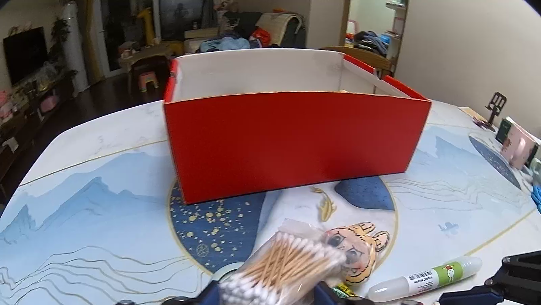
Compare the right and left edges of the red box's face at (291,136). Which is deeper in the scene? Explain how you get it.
Normal (right, down, forward): (0.27, 0.58, -0.77)
Result: The right edge.
